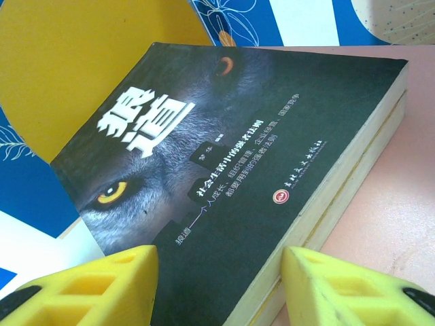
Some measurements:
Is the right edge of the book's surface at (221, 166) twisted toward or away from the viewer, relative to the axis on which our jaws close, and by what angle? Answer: Toward the viewer by 28 degrees
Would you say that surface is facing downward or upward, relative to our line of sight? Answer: Upward
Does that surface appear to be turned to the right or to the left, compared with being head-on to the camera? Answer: To the left
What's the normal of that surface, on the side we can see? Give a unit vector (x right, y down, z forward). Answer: [-0.47, -0.56, -0.68]
